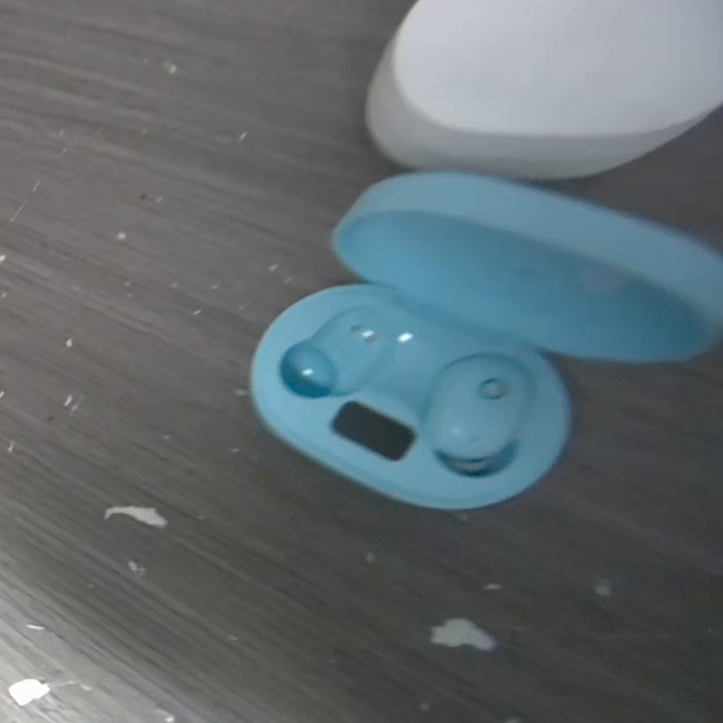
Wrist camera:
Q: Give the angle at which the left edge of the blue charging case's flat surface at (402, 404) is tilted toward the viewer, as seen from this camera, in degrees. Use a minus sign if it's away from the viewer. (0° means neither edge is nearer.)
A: 18
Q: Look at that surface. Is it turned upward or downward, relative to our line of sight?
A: Up
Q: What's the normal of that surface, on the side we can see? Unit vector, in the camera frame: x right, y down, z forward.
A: x=0.27, y=-0.23, z=-0.94
